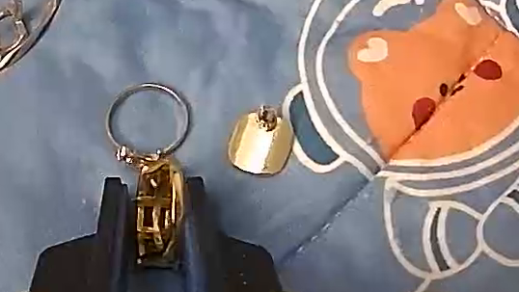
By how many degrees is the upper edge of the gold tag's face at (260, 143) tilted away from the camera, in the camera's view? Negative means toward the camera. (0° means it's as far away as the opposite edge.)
28

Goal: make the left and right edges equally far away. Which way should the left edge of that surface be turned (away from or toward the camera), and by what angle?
Turn it toward the camera by 5°

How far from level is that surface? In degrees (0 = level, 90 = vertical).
0°

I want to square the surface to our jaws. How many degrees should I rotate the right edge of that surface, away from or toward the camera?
Turn it away from the camera by 14°

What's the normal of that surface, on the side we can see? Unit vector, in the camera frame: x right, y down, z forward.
x=-0.08, y=-0.47, z=-0.88

